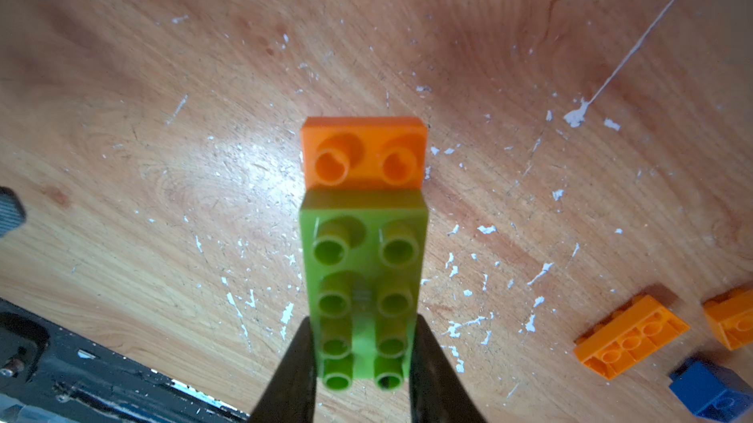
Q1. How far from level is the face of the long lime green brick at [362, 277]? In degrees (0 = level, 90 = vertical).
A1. 2°

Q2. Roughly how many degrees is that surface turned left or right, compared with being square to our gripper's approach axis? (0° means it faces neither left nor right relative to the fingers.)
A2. Right by 1°

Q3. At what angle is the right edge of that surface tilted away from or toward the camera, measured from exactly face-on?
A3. 0°

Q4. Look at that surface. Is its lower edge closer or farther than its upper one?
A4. Farther

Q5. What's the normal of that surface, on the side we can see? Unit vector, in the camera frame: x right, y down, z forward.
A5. (0.04, 0.49, -0.87)

